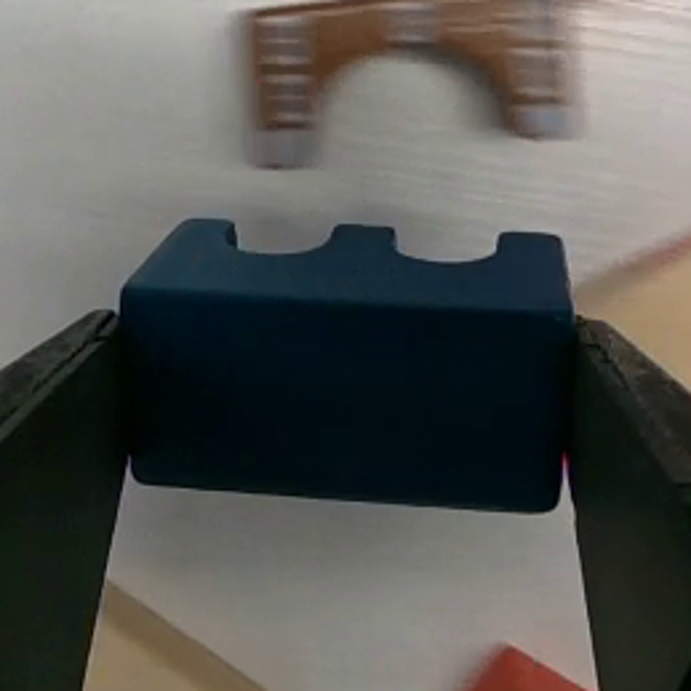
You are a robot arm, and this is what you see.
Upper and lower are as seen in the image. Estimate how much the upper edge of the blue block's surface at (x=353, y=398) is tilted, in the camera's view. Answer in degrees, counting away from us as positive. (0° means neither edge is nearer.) -25
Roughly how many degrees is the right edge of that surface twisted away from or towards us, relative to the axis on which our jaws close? towards us by 4°
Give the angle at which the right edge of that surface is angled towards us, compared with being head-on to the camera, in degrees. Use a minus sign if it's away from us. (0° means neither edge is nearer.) 6
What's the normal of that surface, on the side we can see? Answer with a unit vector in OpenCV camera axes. (-0.11, 0.38, -0.92)
